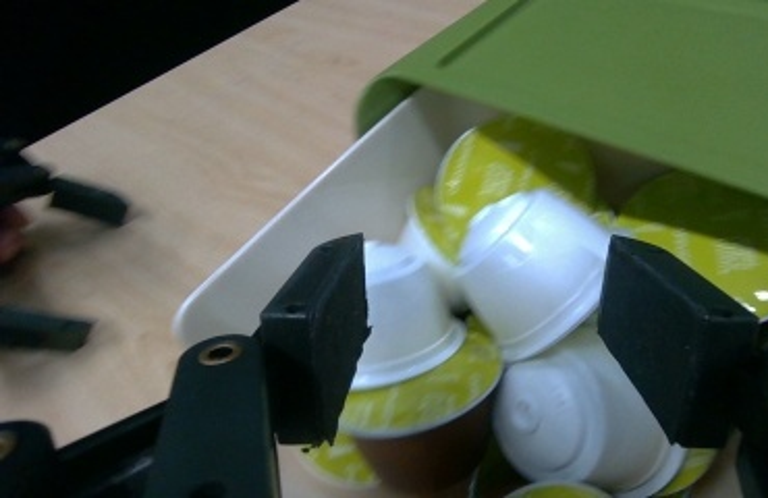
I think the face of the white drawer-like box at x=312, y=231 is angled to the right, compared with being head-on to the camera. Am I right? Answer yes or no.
yes
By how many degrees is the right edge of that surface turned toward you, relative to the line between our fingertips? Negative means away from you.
-51
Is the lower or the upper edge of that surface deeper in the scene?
the lower edge
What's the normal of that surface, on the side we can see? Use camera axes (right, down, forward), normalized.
(0.70, 0.32, -0.64)
